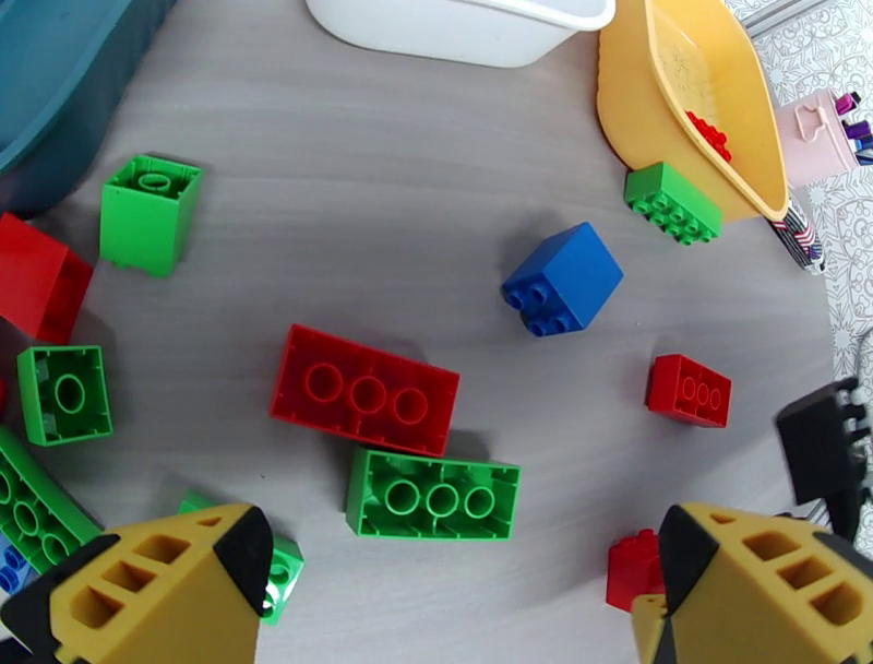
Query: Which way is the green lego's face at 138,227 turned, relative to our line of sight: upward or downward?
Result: down
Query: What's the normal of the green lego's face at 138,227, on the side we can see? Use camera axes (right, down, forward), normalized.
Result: x=0.17, y=0.66, z=-0.73
